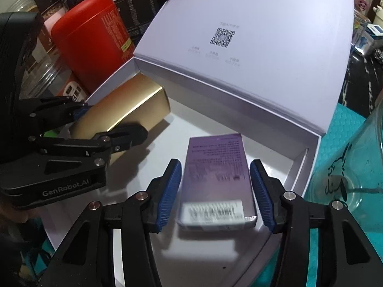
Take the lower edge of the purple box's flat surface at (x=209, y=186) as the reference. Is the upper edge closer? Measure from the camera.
no
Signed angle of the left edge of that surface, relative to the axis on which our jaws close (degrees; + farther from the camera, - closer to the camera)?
8
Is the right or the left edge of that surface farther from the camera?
the left edge
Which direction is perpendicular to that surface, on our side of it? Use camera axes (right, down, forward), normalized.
x=-0.21, y=-0.76, z=-0.61
